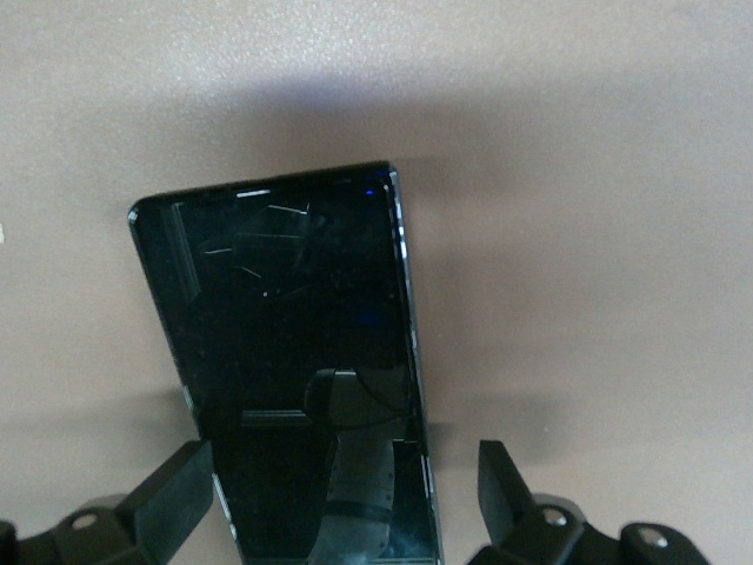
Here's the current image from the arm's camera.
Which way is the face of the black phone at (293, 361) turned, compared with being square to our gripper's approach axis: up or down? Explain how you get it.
Normal (right, down, forward): x=-0.02, y=0.34, z=-0.94
Fingers: x=0.00, y=-0.11, z=0.99
Result: Down

